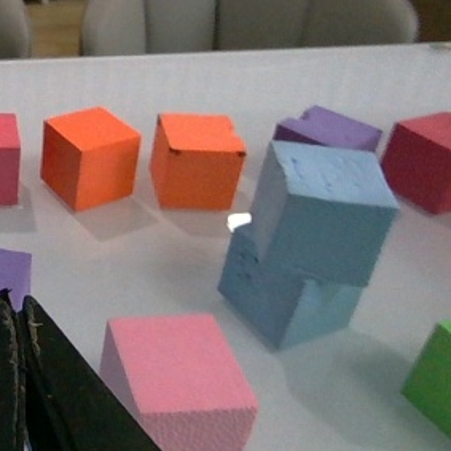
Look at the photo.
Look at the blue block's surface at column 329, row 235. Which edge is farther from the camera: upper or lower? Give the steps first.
Normal (right, down, forward): x=0.08, y=0.55, z=-0.83
Result: The lower edge.
